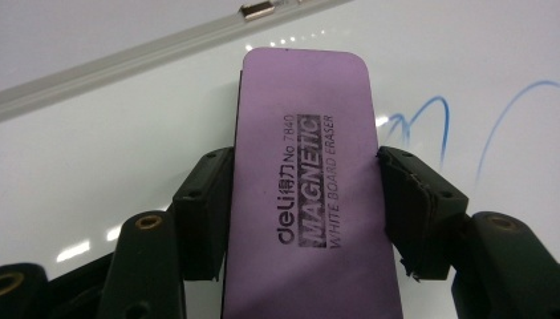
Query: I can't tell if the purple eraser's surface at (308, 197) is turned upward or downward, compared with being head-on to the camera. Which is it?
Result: Up.
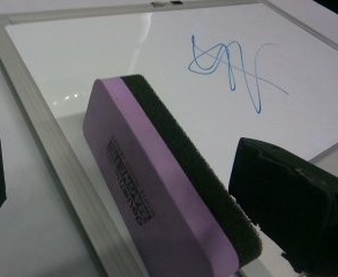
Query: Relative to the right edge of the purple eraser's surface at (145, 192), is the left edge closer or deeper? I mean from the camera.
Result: Deeper.
